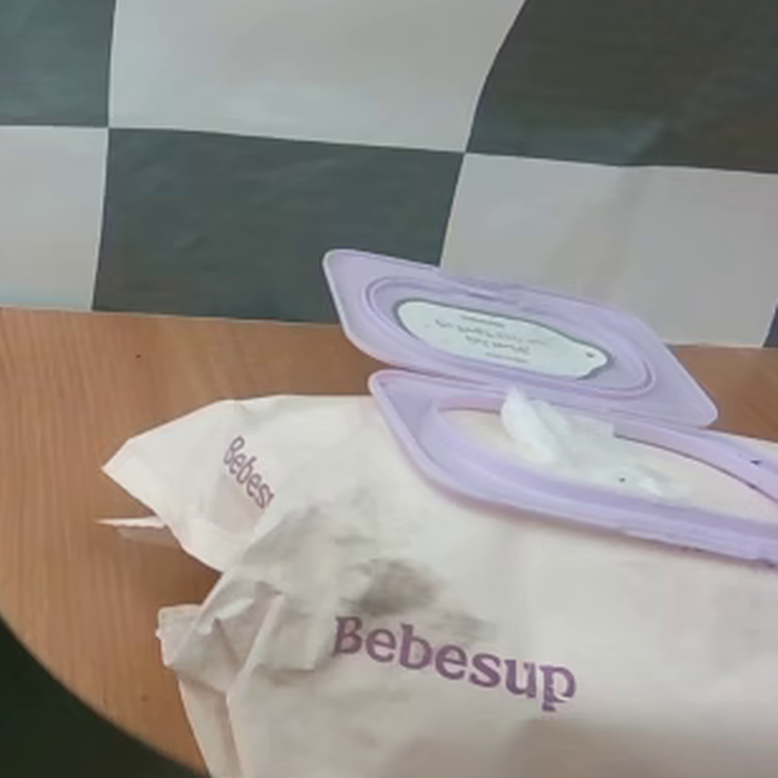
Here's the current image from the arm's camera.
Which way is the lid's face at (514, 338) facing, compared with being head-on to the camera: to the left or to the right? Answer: to the right
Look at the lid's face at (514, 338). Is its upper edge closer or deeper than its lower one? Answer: deeper
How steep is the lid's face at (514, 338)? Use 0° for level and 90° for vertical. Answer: 7°
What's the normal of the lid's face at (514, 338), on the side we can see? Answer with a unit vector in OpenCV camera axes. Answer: (0.34, -0.80, -0.50)
